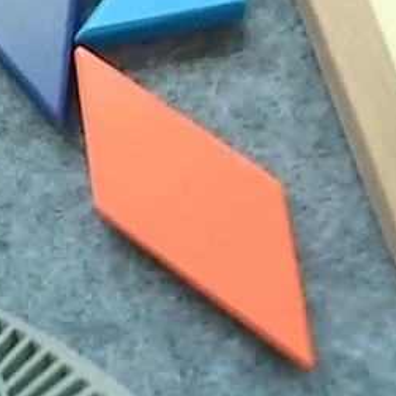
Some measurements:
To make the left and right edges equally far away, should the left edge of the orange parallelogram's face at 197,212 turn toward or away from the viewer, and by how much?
Turn it 3 degrees away from the viewer
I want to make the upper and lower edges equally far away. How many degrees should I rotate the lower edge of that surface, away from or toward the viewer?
Turn it 8 degrees away from the viewer
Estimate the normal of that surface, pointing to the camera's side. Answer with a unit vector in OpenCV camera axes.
[0.05, -0.16, -0.99]
